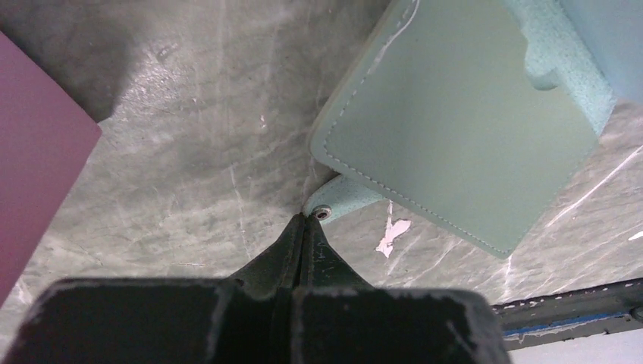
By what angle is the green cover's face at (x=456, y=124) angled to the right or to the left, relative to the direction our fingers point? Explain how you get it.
Normal (right, down, forward): [0.33, 0.44, -0.83]
Fingers: [0.01, -0.77, 0.64]
Result: 21 degrees to the right
